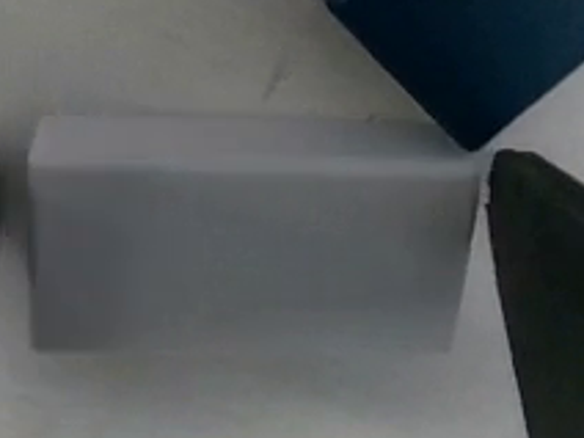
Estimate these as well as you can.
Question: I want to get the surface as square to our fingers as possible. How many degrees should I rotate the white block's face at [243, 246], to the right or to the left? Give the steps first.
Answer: Normal (right, down, forward): x=0.08, y=0.54, z=-0.84
Fingers: x=-0.02, y=-0.87, z=0.49
Result: turn it to the left by 3°

